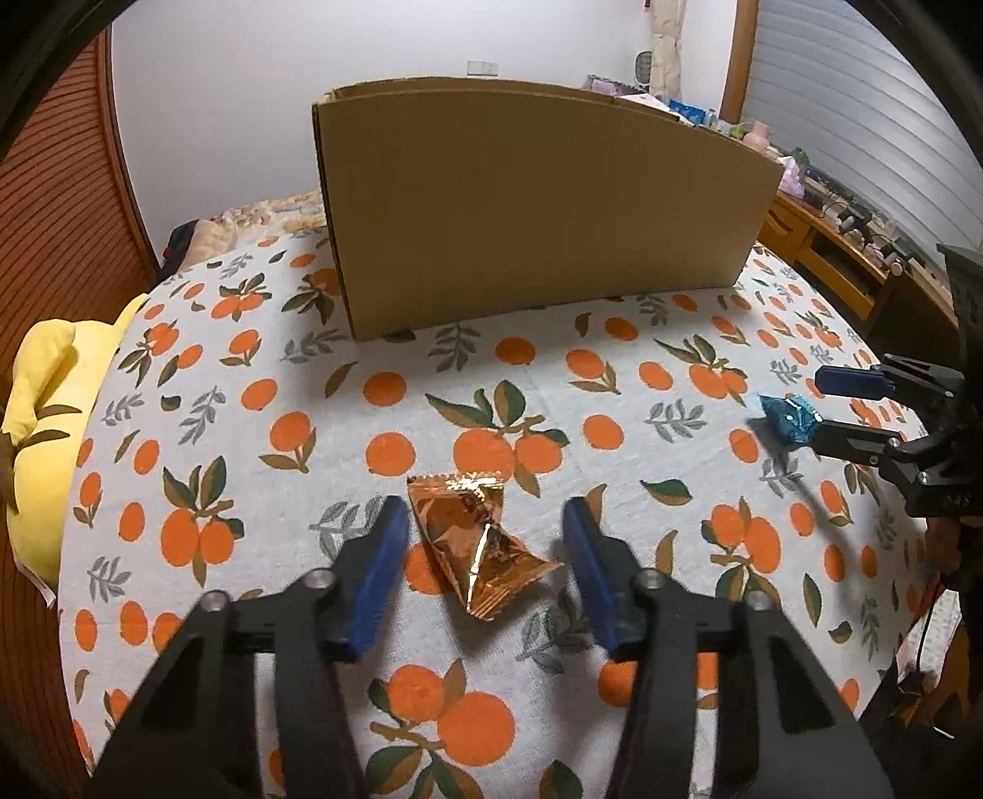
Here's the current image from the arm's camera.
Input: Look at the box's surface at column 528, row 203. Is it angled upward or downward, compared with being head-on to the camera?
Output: Downward
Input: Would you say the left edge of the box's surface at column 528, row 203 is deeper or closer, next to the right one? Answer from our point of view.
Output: Closer
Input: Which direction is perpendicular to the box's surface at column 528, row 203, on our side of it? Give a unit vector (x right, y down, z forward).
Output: x=0.34, y=0.77, z=-0.54
